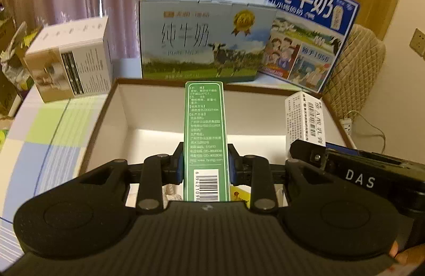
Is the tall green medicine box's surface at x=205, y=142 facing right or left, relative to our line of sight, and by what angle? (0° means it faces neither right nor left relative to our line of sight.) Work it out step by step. Normal (right, down, forward): (0.05, -0.32, -0.94)
Result: Right by 1°
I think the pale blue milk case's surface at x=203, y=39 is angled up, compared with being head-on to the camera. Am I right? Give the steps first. Normal (right, down, forward): (0.27, 0.80, -0.54)
Result: No
